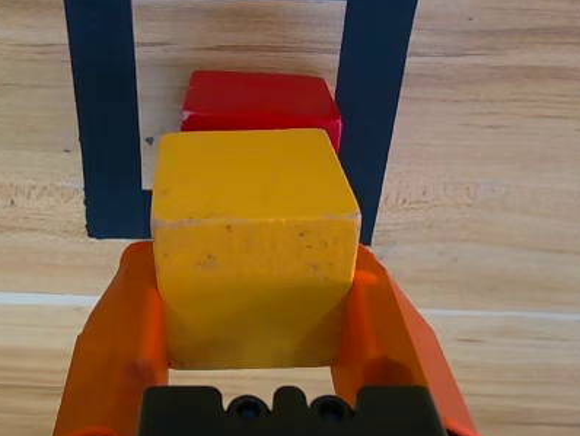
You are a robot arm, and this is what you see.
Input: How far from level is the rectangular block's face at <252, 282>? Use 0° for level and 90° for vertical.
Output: 3 degrees
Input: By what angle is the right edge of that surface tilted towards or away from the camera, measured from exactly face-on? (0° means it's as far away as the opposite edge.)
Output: Away from the camera by 4 degrees
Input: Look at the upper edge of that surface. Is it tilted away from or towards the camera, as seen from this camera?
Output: Towards the camera
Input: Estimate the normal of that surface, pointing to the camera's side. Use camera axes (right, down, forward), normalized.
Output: (0.11, 0.50, -0.86)
